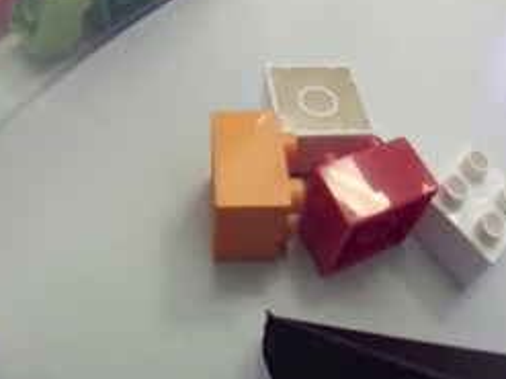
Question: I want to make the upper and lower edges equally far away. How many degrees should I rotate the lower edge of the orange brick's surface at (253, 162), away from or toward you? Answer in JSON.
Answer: {"turn": "away", "degrees": 37}

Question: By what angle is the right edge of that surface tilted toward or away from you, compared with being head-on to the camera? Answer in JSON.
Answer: {"direction": "away", "degrees": 7}

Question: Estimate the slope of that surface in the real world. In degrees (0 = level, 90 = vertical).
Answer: 2 degrees.

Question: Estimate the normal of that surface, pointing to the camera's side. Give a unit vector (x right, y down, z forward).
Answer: [0.11, -0.55, -0.83]

